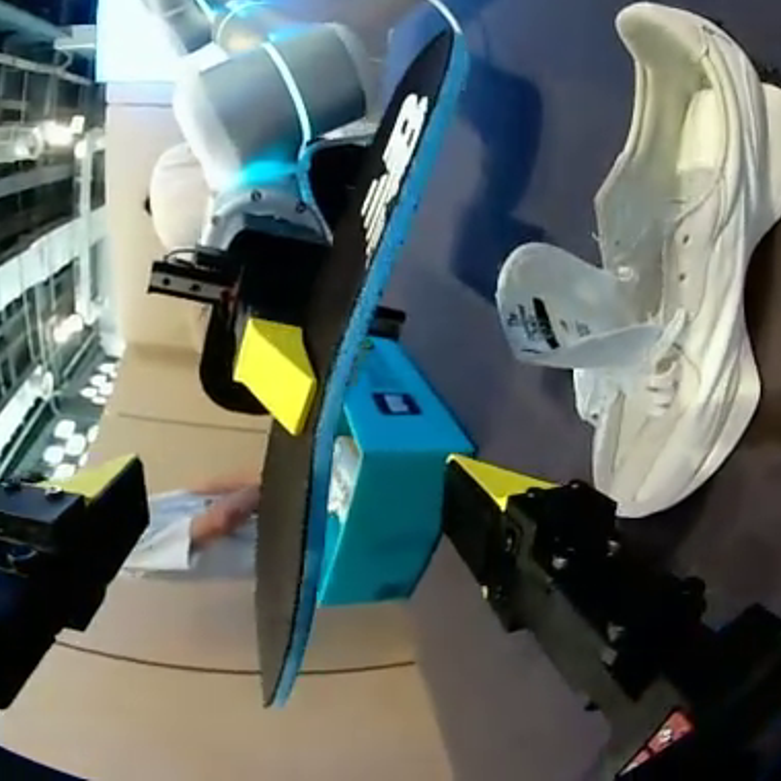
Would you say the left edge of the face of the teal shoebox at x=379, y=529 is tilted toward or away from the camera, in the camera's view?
Toward.
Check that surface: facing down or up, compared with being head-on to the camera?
Down.
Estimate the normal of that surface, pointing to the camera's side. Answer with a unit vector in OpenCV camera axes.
[0.32, 0.47, -0.82]
